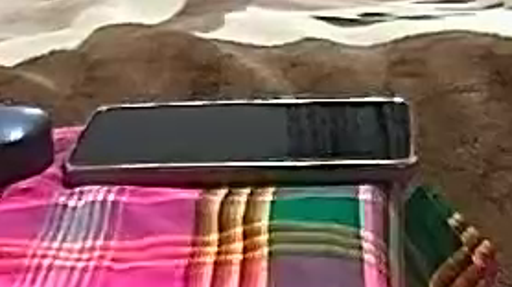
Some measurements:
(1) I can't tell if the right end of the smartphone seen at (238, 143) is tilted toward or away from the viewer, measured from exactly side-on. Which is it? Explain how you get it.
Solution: Ends: right (413, 141); left (64, 149)
Axis, left to right (right, down, forward): [0.99, -0.02, -0.12]
Result: toward
